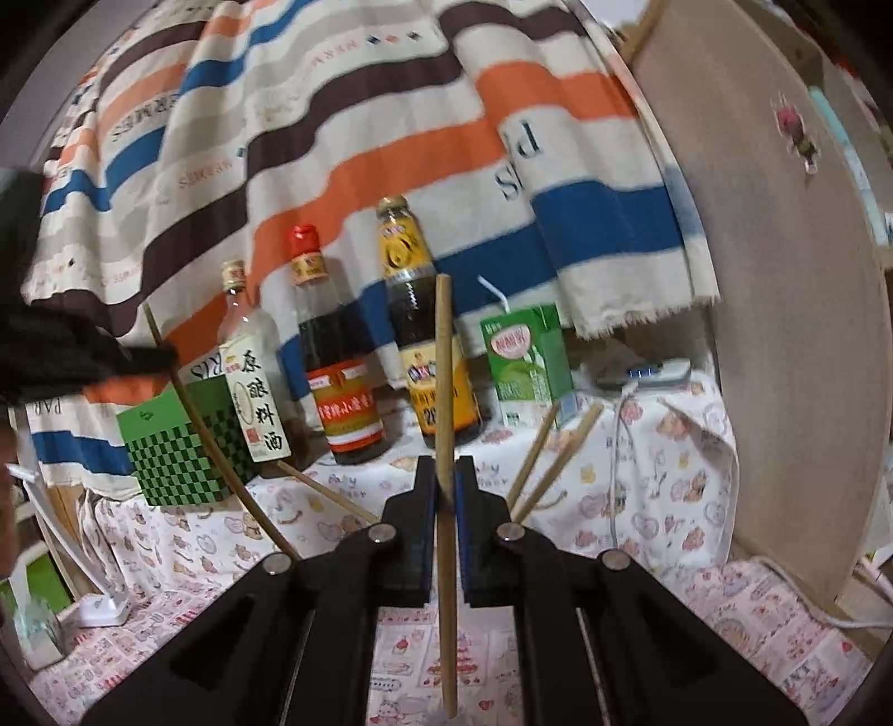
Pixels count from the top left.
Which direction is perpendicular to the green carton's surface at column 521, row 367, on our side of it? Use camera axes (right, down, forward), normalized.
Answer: [-0.74, 0.22, -0.63]
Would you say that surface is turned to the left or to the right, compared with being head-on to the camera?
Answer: Left.
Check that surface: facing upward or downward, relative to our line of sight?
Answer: Down.
